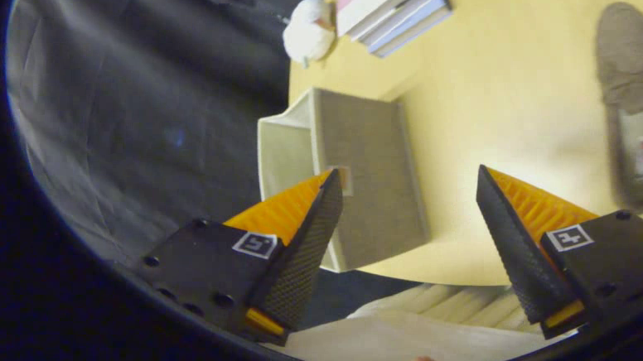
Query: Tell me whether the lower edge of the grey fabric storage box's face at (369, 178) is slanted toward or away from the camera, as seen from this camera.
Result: toward the camera
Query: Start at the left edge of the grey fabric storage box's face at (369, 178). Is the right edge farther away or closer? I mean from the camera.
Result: farther away
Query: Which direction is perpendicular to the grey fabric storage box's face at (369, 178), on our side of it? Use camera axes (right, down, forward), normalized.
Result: (0.55, -0.09, -0.83)
